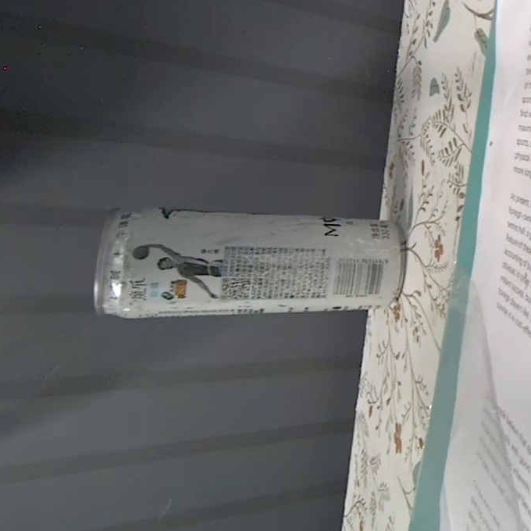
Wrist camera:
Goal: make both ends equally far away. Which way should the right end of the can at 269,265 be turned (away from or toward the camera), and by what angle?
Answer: Turn it toward the camera by 3°.
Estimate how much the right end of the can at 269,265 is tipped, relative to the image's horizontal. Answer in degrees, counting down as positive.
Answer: 1
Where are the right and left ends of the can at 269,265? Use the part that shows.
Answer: 403,267 and 96,262
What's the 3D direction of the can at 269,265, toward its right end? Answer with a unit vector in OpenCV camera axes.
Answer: x=1.00, y=0.06, z=0.05
